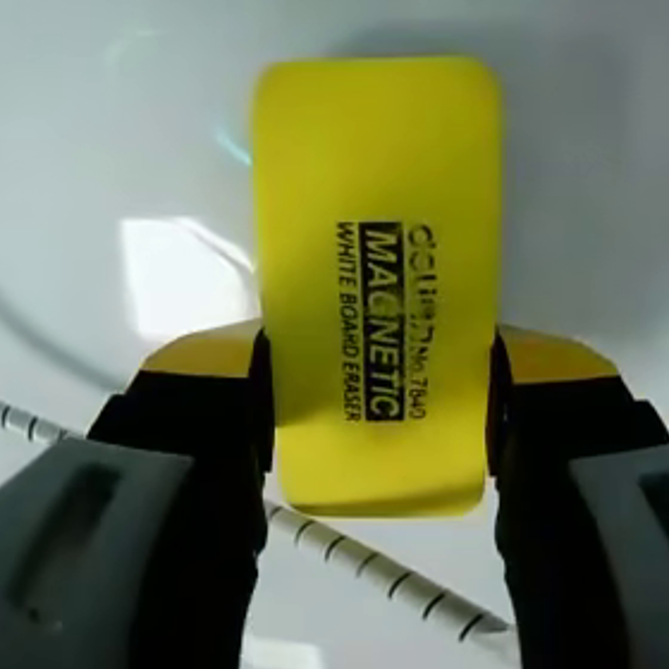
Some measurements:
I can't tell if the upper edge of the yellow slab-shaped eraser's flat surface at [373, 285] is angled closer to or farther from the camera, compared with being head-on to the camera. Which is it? Closer.
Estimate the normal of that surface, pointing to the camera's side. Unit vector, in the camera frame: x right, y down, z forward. (-0.10, 0.39, -0.92)
